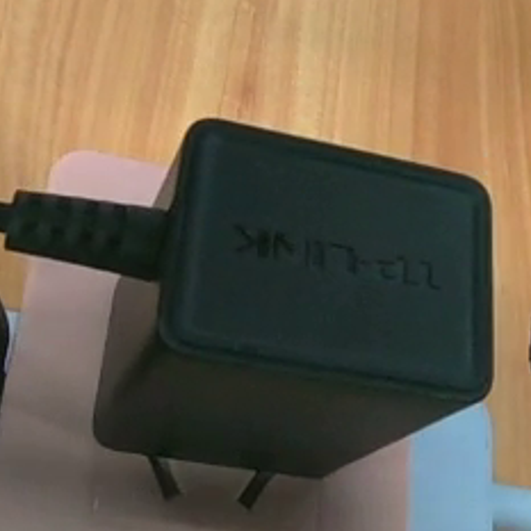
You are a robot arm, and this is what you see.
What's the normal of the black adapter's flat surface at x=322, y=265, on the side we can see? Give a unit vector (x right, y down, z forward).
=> x=0.24, y=-0.35, z=-0.91
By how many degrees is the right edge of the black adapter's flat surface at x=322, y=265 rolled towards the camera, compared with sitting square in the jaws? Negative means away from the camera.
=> -16
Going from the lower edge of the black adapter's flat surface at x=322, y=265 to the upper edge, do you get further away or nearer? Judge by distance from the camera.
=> further away
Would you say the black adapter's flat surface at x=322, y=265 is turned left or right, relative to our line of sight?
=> right
